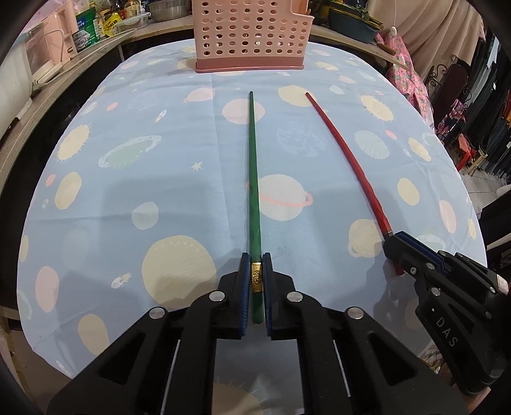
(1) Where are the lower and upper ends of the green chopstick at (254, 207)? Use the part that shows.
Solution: (258, 323) and (250, 91)
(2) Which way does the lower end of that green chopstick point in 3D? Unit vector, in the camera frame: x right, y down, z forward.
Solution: (0.03, 0.88, -0.47)
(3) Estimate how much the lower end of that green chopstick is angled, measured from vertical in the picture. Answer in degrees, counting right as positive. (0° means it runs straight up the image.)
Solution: 2
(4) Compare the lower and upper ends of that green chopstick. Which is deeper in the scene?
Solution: The upper end
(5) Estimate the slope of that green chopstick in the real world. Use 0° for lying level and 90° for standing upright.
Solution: 2 degrees
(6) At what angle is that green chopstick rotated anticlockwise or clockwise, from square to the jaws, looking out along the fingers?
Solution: 3 degrees anticlockwise
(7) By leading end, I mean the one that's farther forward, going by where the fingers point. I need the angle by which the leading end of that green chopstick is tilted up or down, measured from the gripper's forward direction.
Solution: 46 degrees up
